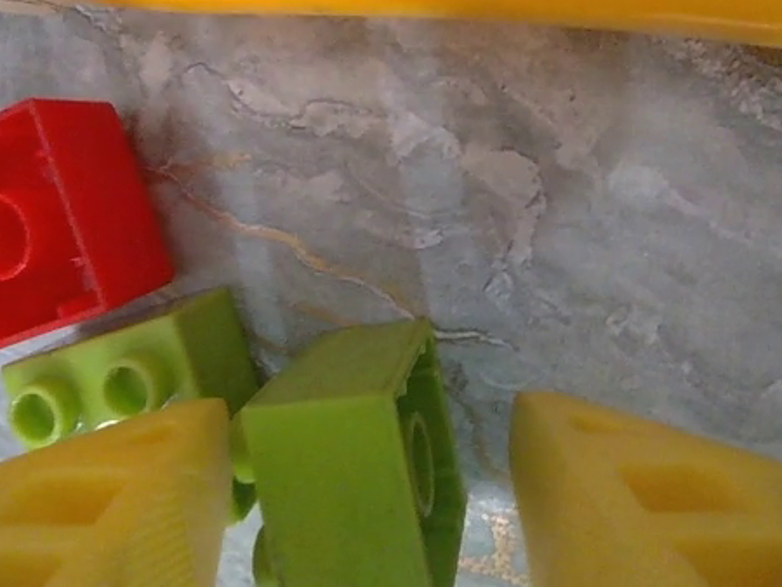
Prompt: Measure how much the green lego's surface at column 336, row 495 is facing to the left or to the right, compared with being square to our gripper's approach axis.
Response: left by 14 degrees

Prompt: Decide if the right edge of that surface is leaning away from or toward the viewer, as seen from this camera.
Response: toward

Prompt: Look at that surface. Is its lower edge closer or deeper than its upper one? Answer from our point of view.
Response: deeper

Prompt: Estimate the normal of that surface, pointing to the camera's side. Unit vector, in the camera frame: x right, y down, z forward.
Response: x=-0.20, y=0.22, z=-0.95

